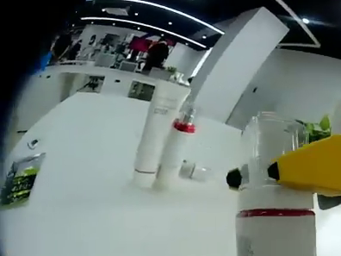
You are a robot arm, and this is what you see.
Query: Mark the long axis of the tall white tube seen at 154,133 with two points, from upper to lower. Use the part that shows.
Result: 174,83 and 141,186
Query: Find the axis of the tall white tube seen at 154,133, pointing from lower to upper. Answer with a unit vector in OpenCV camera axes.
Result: x=0.31, y=-0.92, z=-0.24
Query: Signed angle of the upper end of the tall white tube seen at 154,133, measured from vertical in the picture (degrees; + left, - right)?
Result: -18
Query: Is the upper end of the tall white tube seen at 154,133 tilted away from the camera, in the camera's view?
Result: No.
